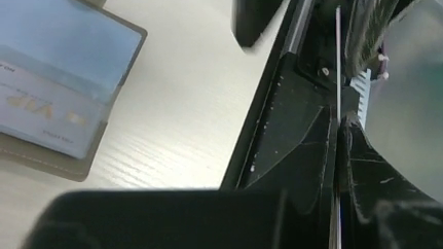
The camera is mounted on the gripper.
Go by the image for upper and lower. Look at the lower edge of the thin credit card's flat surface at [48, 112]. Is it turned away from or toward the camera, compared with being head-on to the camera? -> Toward.
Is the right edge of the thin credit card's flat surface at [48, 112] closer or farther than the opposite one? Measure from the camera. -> Farther.
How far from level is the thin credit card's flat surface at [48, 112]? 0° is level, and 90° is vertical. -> 28 degrees.
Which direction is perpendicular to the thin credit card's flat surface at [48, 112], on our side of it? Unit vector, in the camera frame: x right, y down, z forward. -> x=0.51, y=-0.67, z=-0.55
